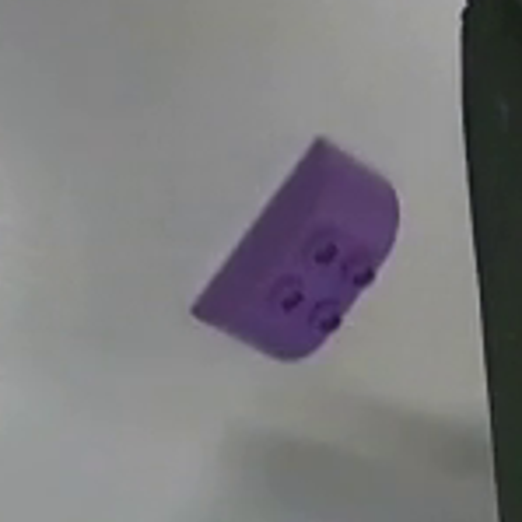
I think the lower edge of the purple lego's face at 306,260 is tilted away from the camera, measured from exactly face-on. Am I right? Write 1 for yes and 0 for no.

1

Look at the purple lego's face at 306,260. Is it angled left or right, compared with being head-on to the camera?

right

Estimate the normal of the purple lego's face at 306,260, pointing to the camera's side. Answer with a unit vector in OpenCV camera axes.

(0.41, 0.49, -0.77)

